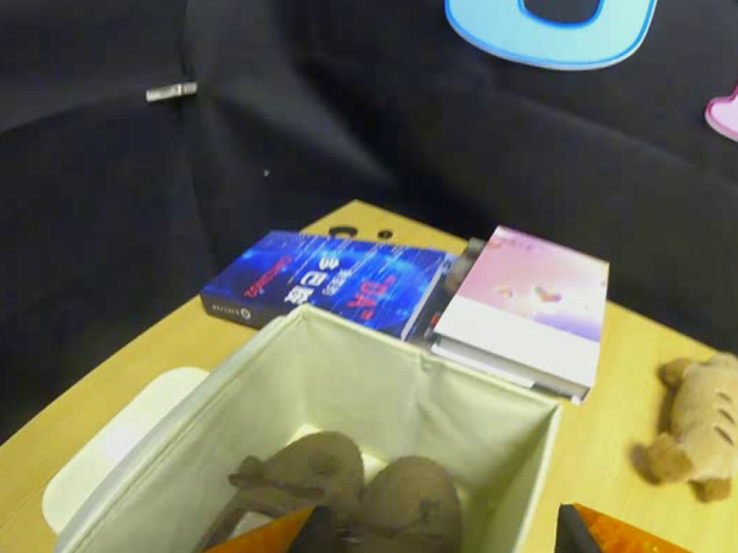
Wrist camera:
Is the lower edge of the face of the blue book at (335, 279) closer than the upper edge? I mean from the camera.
Yes
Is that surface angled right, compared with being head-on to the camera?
No
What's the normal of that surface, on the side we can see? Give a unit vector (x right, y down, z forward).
(-0.08, -0.84, -0.54)
